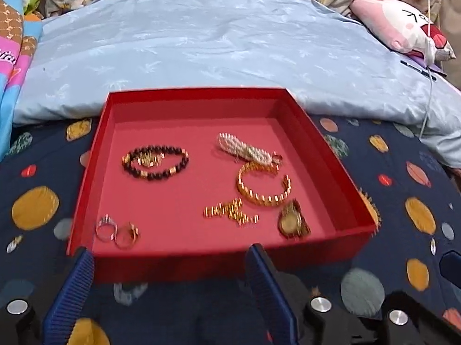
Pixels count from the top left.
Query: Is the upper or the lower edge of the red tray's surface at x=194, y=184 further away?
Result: the upper edge
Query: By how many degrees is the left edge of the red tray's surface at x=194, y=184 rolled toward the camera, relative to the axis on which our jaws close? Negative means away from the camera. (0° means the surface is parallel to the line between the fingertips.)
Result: -3
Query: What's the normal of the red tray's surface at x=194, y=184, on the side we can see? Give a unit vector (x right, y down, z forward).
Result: [0.12, -0.73, -0.68]
